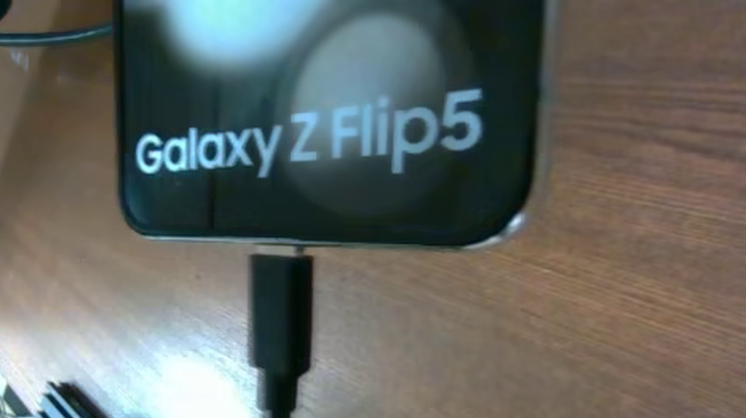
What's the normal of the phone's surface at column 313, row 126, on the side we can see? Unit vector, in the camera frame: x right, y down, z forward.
[-0.34, -0.03, -0.94]
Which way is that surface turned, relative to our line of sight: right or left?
left
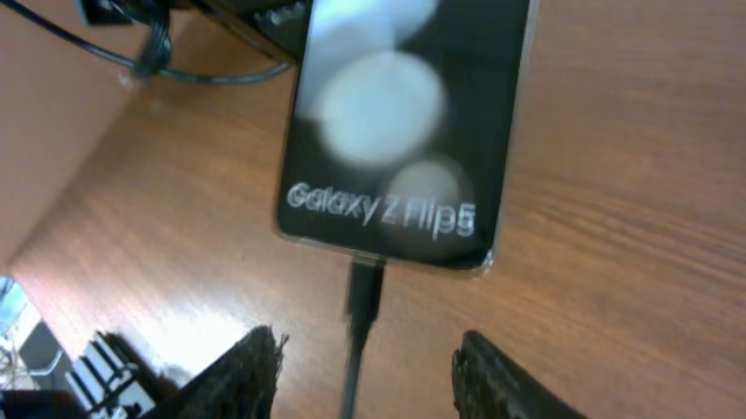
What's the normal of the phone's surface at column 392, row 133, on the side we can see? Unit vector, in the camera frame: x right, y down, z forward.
[-0.37, -0.09, -0.93]
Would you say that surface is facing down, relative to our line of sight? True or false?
false
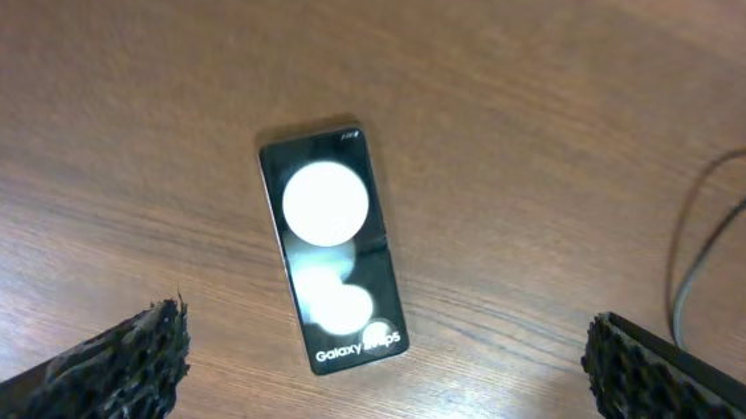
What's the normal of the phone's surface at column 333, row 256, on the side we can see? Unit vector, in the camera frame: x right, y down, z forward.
[0.09, 0.09, -0.99]
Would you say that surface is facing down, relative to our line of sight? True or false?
true
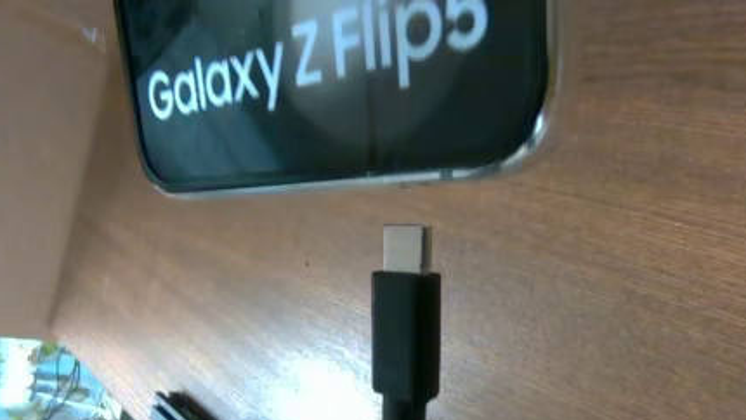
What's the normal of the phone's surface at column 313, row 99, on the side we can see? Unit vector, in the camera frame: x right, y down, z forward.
[-0.64, 0.09, -0.76]
